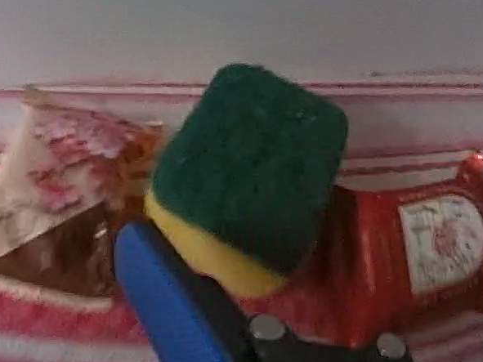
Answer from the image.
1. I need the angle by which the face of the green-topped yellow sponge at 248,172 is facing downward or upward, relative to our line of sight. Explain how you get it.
Normal (right, down, forward): (0.26, -0.53, -0.81)
Result: Upward by 34 deg.
